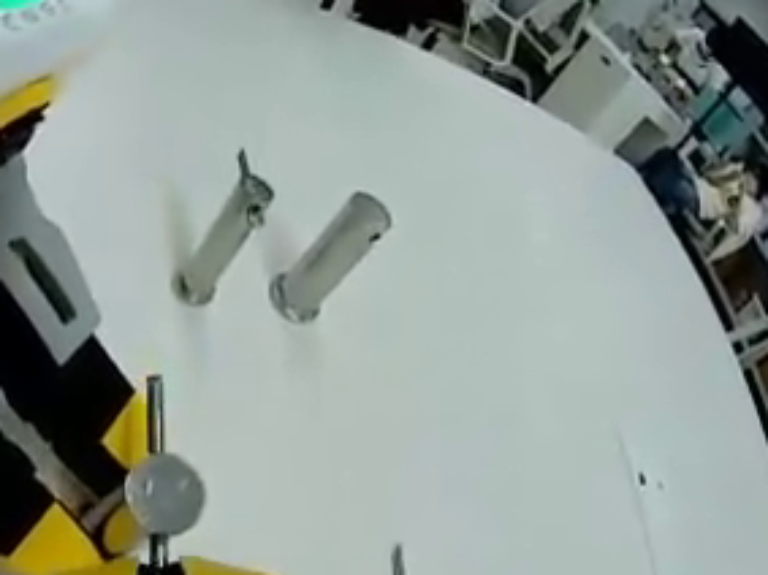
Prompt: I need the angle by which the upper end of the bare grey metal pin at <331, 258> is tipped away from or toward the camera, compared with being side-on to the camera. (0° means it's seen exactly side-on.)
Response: toward by 38 degrees

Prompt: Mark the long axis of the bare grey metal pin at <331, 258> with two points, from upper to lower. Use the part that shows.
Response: <380, 203> and <281, 313>

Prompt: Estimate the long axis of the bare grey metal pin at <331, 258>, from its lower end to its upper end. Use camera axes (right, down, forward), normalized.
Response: (0.60, -0.55, -0.58)

